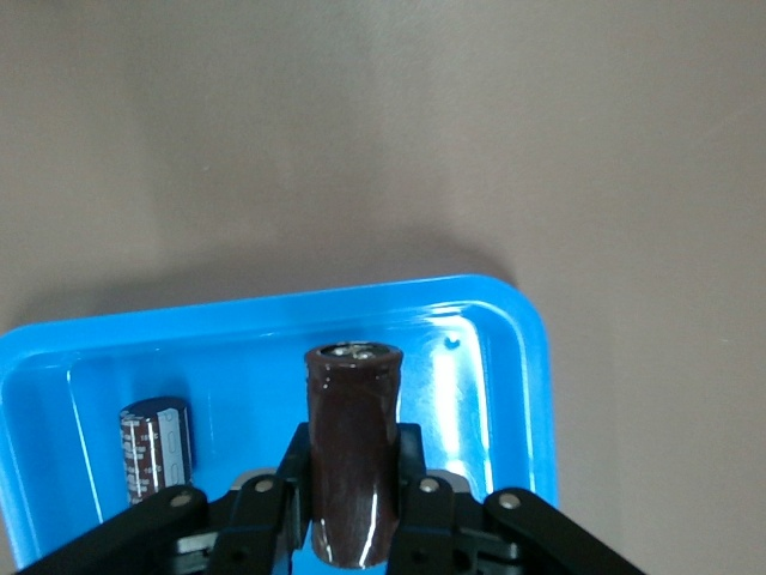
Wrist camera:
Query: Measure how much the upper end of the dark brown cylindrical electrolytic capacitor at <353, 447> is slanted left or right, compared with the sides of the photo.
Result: 1 degree left
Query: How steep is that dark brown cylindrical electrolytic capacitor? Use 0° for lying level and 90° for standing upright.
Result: 7 degrees
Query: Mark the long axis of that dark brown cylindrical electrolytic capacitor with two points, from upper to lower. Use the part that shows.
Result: <352, 341> and <355, 568>
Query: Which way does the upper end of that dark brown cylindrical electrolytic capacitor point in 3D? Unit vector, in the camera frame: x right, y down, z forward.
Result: x=-0.01, y=-1.00, z=-0.01
